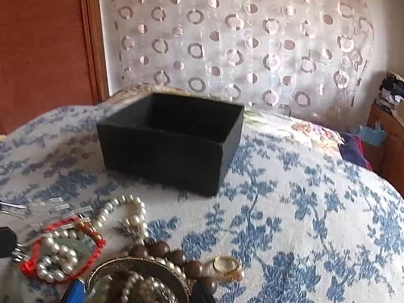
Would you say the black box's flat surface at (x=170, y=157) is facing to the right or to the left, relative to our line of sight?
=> left
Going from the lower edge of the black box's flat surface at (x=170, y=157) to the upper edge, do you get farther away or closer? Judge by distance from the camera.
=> closer
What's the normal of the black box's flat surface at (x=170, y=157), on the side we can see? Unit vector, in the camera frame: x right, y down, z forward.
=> [-0.30, 0.43, -0.85]
